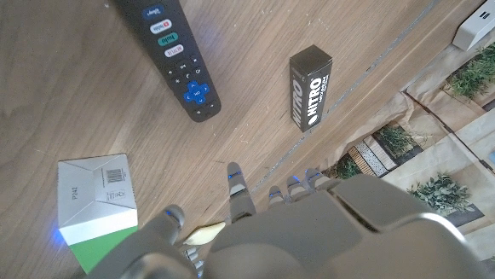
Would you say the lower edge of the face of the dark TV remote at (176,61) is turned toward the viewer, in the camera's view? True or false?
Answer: false
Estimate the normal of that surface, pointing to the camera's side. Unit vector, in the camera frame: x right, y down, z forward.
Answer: (0.44, 0.71, -0.55)
